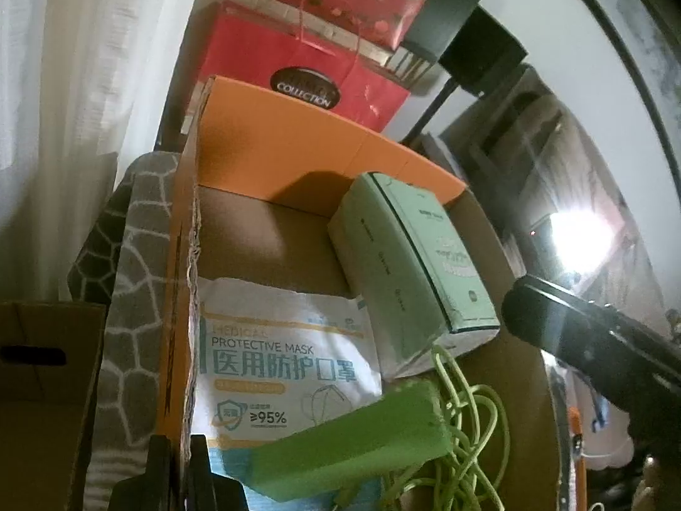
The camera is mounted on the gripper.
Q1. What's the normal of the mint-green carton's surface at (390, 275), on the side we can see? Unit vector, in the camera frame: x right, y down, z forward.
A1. x=-0.80, y=0.01, z=-0.60

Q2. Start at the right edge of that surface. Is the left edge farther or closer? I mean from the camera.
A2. Farther.

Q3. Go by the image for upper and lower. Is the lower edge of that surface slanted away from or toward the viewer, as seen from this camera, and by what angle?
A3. Away from the viewer by 2 deg.

